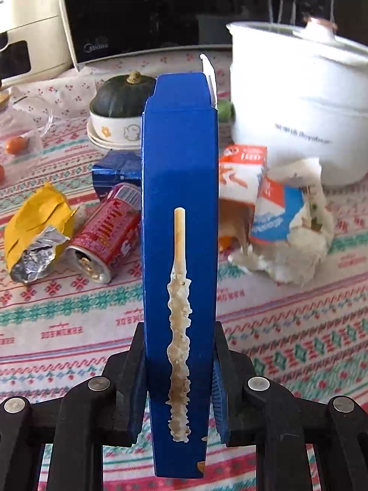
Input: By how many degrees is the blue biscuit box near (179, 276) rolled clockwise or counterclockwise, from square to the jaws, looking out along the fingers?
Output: 0°.
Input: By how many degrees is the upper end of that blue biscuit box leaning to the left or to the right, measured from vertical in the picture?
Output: 0°.
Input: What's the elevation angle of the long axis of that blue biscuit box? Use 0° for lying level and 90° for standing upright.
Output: 48°.
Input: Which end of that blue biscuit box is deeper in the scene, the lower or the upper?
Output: The lower end.
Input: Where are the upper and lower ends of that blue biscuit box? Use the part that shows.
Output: (178, 72) and (180, 478)
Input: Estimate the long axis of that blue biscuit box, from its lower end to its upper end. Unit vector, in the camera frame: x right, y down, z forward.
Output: [0.00, -0.99, -0.14]
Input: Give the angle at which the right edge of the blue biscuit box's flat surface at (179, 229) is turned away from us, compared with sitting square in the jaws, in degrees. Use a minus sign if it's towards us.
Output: -2
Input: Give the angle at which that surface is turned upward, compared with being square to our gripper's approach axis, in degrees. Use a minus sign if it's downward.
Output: 4
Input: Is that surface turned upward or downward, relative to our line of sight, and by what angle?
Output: Downward by 6°.
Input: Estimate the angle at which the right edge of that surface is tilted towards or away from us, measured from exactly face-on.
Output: Towards us by 2°.
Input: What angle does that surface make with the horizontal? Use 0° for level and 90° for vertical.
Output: 49°.
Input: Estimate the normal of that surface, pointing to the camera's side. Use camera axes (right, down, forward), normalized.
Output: [-0.02, 0.17, -0.99]
